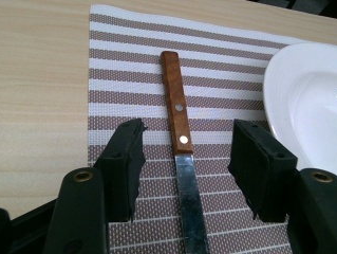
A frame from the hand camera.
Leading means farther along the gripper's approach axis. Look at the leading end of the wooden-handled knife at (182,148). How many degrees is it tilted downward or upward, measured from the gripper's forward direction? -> 45° up
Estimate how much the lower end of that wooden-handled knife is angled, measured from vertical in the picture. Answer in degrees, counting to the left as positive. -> -8
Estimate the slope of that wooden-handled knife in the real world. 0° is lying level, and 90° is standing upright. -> 2°
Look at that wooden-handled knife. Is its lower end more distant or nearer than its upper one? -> Nearer
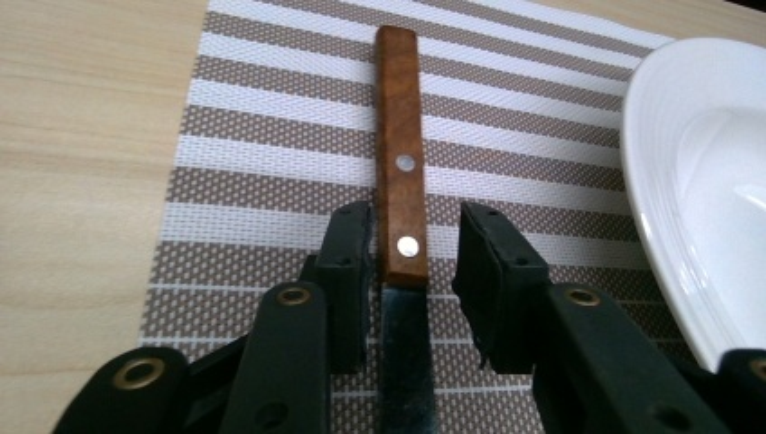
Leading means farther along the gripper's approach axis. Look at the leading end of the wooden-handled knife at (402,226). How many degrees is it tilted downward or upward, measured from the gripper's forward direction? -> 49° up
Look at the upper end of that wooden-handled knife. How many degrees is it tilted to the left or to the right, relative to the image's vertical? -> 1° left
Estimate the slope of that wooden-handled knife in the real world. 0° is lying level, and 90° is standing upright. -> 5°
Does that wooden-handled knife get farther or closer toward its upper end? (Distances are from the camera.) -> Farther
